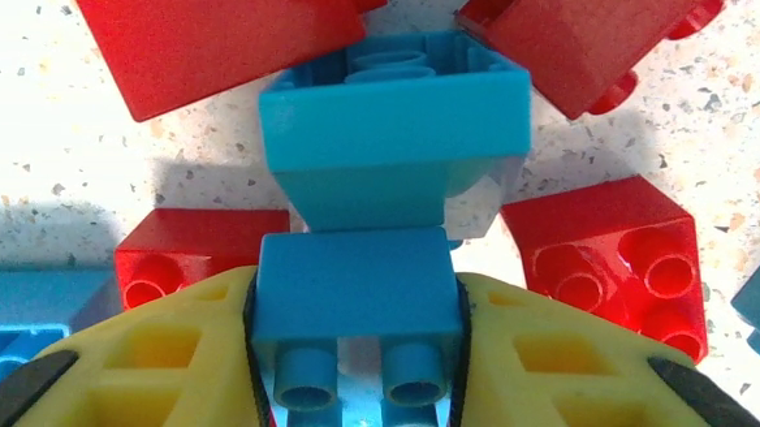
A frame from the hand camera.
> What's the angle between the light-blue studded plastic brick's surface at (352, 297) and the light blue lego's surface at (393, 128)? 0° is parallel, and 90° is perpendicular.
64°.
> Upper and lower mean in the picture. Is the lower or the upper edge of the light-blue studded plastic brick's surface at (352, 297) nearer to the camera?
Lower.
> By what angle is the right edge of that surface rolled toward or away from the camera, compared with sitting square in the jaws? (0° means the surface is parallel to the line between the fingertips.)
Toward by 4°.
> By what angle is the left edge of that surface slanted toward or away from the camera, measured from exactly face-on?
Away by 5°.
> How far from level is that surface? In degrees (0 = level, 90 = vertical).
68°.
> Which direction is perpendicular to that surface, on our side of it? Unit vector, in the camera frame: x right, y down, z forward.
(-0.04, -0.66, -0.75)
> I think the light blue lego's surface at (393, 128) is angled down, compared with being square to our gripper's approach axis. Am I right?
Nope.
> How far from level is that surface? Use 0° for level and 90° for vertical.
4°.
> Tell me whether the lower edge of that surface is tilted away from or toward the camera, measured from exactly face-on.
Away.
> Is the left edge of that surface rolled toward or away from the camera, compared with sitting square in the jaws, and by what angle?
Away by 3°.
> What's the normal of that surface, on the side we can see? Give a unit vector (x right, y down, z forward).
(-0.02, 0.38, -0.93)
